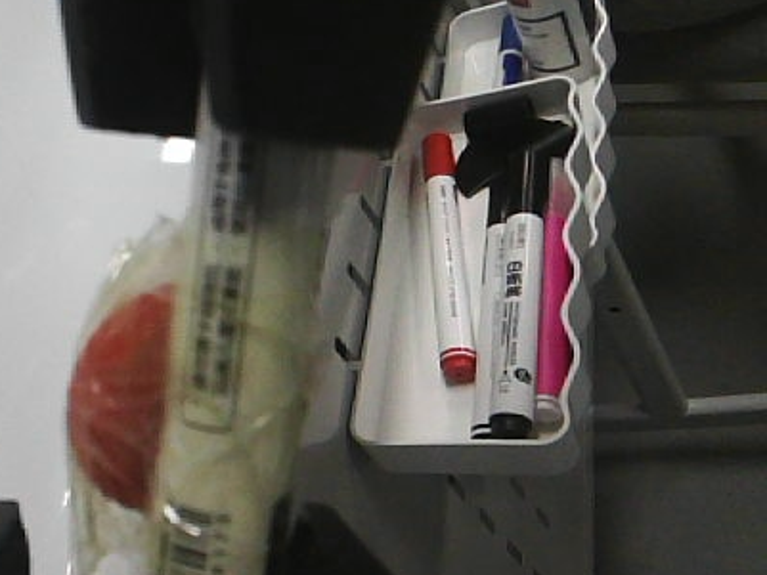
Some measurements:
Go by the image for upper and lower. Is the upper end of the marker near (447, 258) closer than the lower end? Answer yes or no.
no
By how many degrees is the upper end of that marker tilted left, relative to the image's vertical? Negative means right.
6
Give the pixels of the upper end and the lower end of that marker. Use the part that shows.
(434, 132) and (461, 383)
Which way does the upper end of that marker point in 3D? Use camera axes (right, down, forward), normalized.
x=-0.04, y=-0.78, z=0.62
